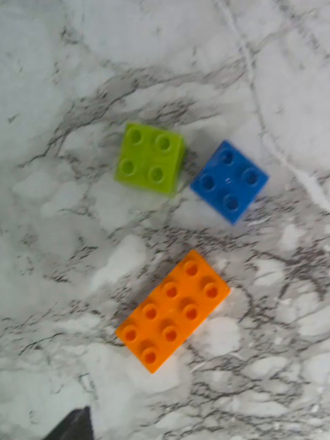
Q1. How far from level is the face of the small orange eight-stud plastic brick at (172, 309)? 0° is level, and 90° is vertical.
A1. 1°

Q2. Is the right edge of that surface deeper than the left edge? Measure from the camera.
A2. no

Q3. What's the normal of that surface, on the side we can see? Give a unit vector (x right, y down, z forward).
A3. [-0.17, -0.03, -0.99]

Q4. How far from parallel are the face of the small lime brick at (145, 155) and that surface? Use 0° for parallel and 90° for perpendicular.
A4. 1°

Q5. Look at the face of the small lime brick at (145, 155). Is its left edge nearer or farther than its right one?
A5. farther

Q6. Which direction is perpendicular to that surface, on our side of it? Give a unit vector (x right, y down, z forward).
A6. [-0.17, -0.01, -0.98]

